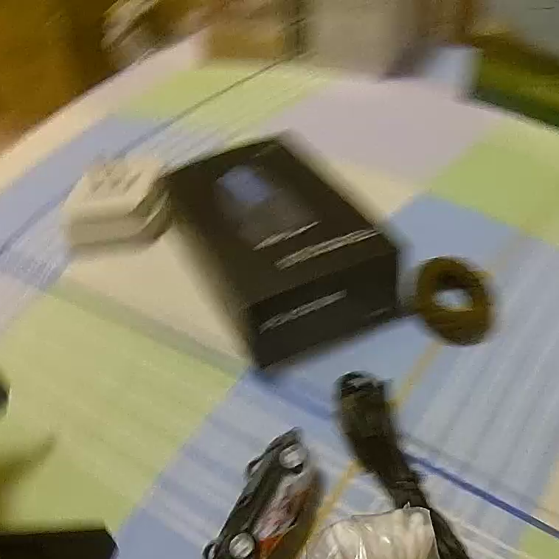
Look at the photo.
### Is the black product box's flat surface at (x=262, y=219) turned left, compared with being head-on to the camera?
Yes.

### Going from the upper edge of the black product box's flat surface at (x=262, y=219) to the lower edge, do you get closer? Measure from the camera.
Yes.

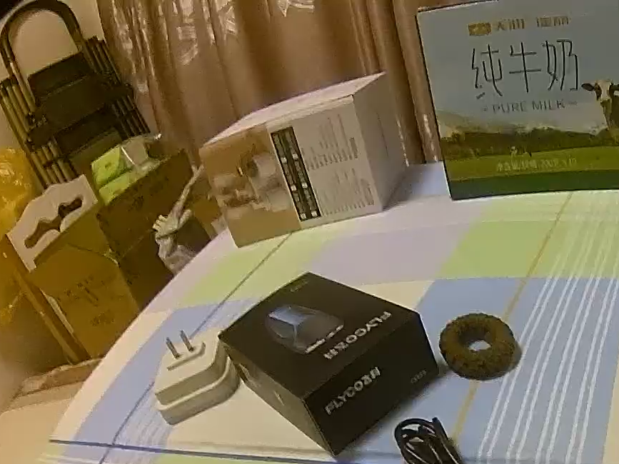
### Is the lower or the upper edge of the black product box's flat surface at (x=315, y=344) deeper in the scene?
Upper.

